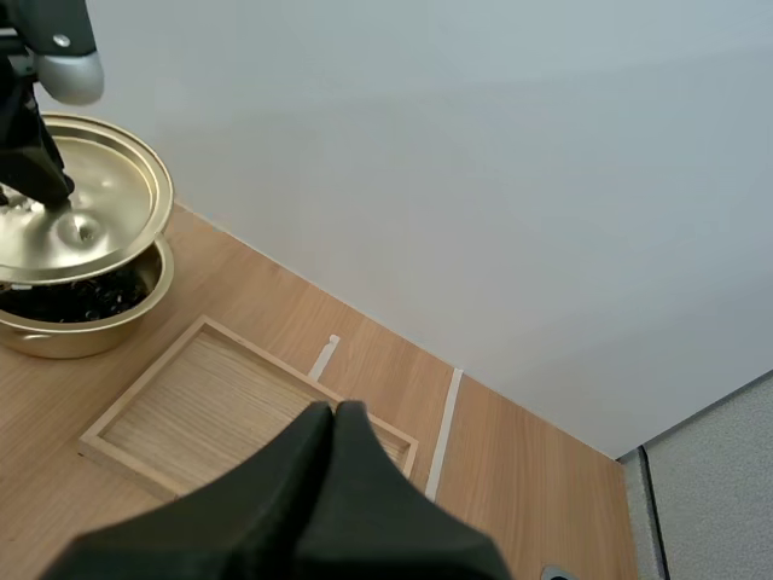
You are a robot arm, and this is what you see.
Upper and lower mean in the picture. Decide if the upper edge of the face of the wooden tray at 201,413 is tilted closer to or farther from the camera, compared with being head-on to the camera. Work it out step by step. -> Normal (right, down, forward): x=0.43, y=-0.65, z=-0.63
Result: farther
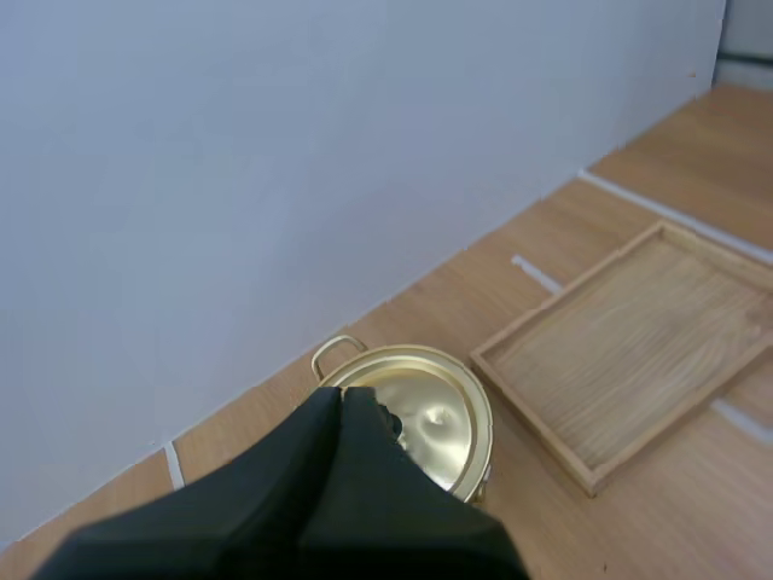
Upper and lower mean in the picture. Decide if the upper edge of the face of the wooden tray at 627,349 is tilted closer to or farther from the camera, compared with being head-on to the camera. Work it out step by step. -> Normal (right, down, forward): x=-0.31, y=-0.66, z=-0.69
Result: farther
